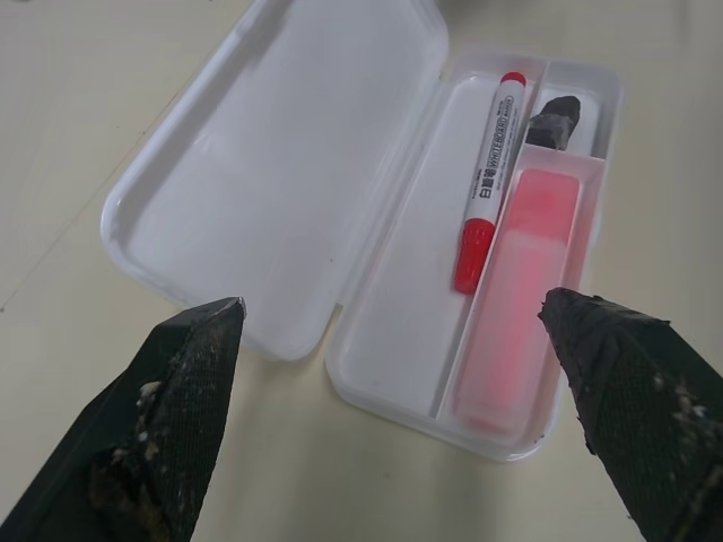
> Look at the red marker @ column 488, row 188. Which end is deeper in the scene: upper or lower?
Upper.
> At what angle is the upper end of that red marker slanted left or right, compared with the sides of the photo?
Right by 13 degrees.
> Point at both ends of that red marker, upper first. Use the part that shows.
column 514, row 72 and column 463, row 293
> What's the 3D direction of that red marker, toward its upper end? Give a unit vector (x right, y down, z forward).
x=0.30, y=-0.88, z=0.38
